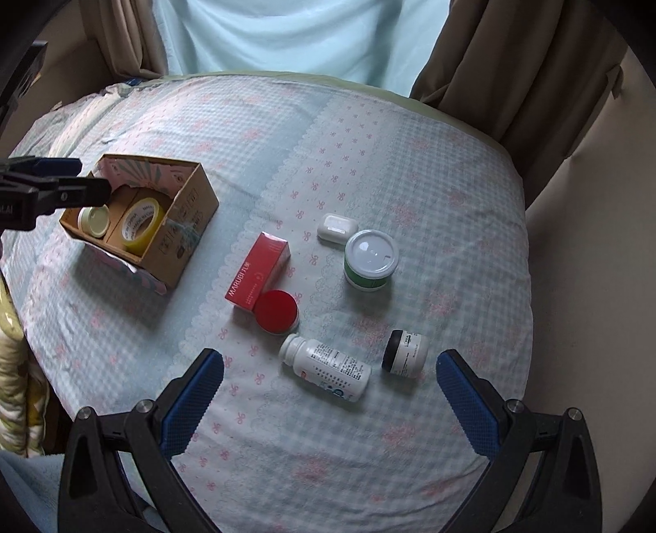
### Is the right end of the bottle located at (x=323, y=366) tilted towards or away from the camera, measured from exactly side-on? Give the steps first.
Ends: right (x=364, y=388); left (x=283, y=343)
Axis, left to right (right, down, forward): [0.86, 0.40, -0.30]
Result: Towards the camera

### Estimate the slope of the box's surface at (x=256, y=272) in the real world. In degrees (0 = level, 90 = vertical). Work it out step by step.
Normal (right, down, forward): [0.04, -0.39, -0.92]
Up: [0.05, -0.41, -0.91]
Result: 1°

